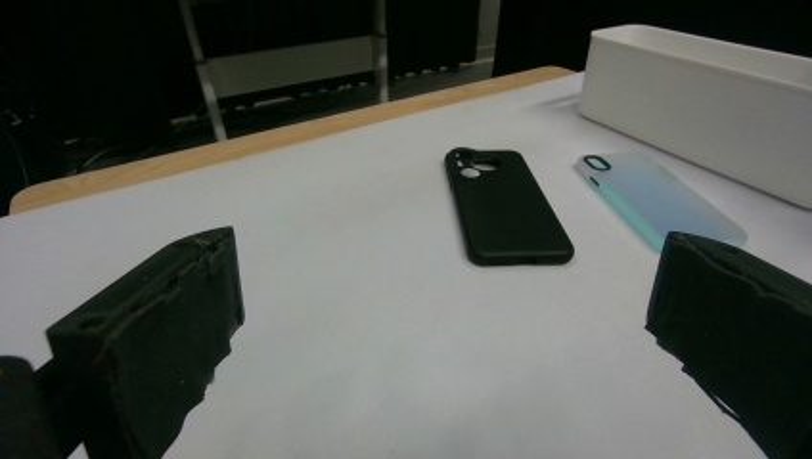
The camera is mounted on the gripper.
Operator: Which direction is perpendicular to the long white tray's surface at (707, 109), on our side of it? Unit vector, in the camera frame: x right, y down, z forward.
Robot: x=-0.85, y=0.35, z=-0.38
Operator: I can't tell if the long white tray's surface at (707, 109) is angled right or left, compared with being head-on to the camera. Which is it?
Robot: Left.
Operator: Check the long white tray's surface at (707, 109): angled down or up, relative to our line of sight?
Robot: Down.
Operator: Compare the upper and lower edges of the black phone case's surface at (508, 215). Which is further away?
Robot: Upper.
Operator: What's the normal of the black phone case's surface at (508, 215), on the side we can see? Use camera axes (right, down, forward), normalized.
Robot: x=0.02, y=-0.79, z=-0.61
